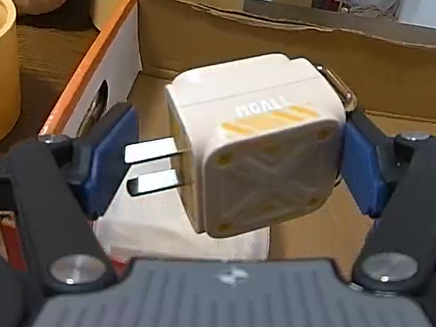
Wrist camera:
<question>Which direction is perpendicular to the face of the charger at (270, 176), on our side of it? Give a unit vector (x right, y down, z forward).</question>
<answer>(0.26, 0.68, -0.68)</answer>
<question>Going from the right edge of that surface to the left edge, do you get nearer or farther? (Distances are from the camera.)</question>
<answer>Nearer.</answer>
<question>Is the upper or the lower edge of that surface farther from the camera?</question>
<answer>The lower edge.</answer>
